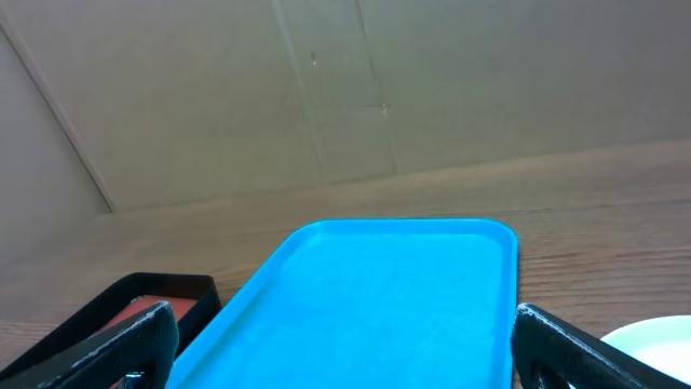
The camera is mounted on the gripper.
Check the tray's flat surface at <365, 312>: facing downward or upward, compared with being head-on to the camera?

Upward

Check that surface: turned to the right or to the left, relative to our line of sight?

To the left

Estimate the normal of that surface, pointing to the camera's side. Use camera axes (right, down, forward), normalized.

(-0.28, -0.87, -0.42)

